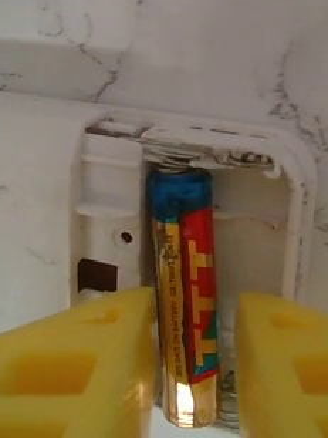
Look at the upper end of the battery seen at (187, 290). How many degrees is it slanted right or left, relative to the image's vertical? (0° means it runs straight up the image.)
3 deg left
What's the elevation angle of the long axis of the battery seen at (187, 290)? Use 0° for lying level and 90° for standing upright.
2 deg
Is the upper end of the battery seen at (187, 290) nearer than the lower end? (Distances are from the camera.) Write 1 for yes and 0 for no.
1
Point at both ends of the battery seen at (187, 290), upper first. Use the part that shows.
(181, 169) and (194, 427)
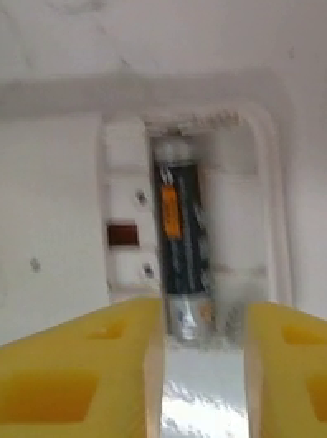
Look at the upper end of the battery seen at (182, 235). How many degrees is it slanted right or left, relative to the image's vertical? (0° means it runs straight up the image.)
5 deg left
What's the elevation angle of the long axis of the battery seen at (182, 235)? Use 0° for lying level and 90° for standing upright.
1 deg
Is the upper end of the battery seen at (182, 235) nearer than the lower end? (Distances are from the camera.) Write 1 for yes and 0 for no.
1
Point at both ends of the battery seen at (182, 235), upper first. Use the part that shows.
(172, 135) and (192, 343)
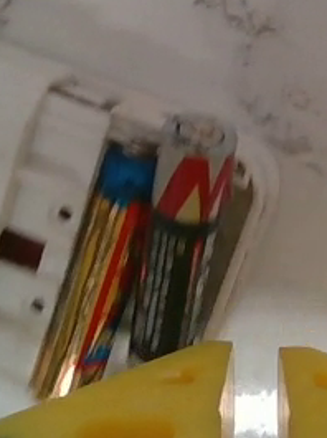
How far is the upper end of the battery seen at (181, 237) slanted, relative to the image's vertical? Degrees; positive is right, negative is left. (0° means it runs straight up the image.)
12
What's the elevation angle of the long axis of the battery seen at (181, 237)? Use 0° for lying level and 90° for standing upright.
1 deg
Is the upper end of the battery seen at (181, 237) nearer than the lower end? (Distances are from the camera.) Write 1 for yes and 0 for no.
1
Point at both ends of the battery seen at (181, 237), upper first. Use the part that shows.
(206, 115) and (153, 366)
